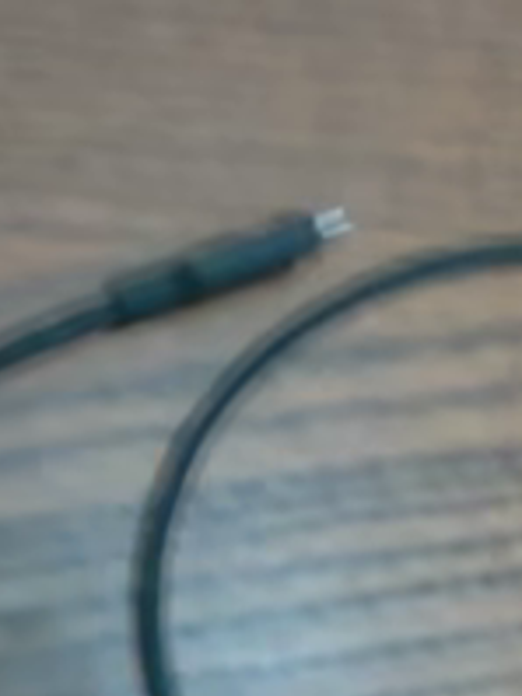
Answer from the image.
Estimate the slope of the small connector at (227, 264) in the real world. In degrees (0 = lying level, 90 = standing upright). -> 3 deg
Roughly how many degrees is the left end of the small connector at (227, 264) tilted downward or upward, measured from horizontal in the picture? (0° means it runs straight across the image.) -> 20 deg downward
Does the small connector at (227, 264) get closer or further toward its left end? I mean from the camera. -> closer
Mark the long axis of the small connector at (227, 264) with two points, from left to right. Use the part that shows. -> (107, 308) and (349, 220)
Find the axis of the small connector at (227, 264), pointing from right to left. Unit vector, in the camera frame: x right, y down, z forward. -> [-0.88, 0.34, -0.32]
